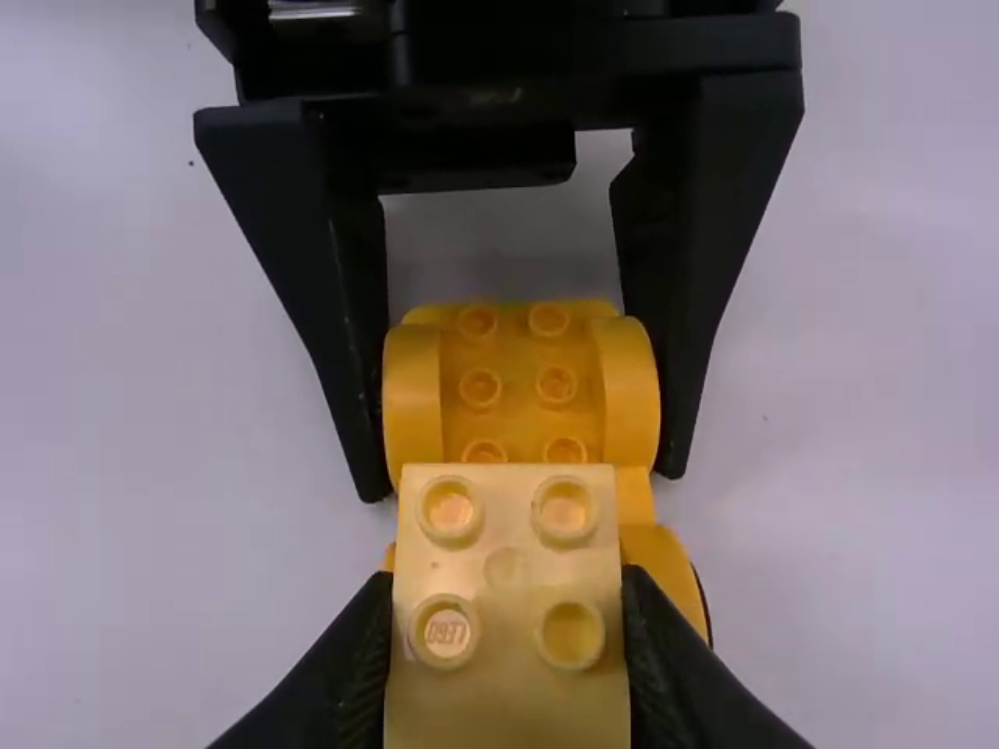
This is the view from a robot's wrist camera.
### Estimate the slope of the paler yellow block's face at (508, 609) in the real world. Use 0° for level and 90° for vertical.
5 deg

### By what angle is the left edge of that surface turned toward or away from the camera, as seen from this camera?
away by 2 deg

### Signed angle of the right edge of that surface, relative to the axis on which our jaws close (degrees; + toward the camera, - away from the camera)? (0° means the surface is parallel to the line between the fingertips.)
2

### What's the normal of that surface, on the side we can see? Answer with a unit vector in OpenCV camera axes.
x=-0.05, y=-0.38, z=-0.92

